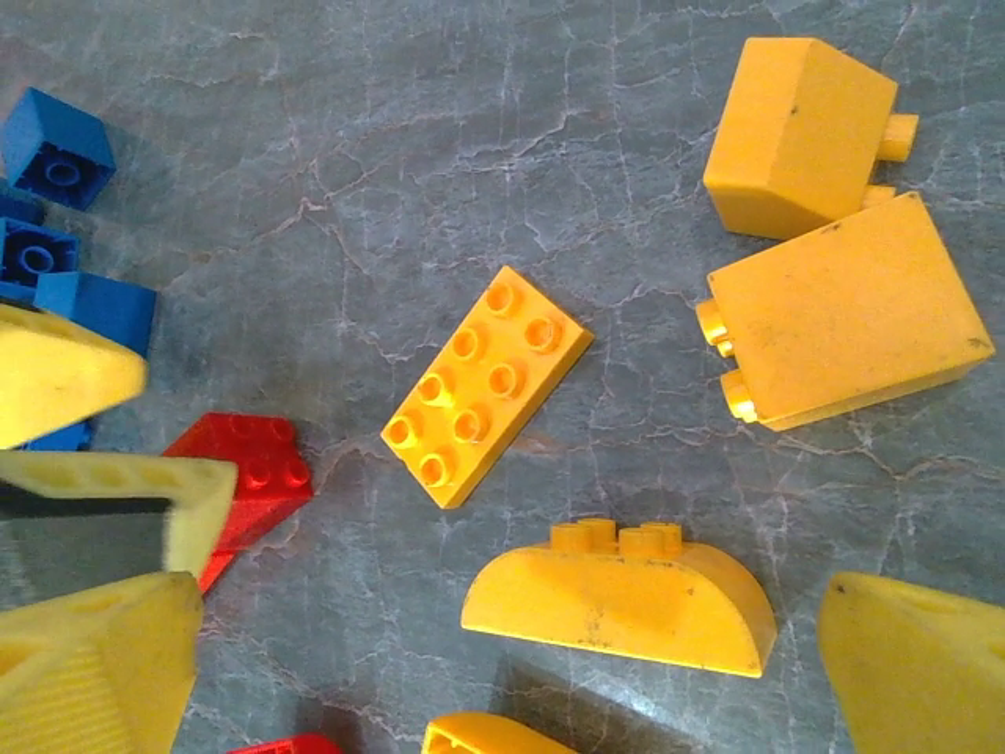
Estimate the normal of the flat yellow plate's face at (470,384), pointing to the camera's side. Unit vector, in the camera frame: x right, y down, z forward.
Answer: [-0.46, -0.11, -0.88]
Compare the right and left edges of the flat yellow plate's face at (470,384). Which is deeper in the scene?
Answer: left
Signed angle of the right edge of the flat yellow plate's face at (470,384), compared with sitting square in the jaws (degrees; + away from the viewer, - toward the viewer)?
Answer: -27
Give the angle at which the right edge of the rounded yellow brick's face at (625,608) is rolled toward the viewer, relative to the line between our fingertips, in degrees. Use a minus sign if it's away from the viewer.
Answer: 28
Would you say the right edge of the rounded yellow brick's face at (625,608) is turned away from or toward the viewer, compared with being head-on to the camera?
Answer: toward
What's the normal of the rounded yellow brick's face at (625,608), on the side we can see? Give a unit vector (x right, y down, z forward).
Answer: [-0.48, -0.13, -0.87]
